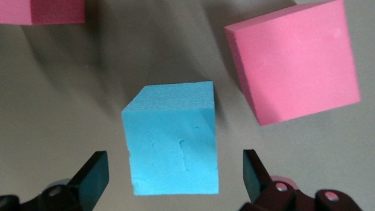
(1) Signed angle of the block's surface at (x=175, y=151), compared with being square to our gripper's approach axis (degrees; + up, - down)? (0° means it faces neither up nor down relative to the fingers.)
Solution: -5
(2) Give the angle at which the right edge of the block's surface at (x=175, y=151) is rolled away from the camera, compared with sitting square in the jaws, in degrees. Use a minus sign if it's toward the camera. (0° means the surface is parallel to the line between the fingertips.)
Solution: -5
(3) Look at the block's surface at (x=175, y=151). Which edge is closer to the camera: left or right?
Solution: Right.
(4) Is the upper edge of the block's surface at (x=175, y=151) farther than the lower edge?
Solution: No.
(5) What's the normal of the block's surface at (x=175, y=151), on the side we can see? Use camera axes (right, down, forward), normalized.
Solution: x=-0.09, y=0.36, z=-0.93
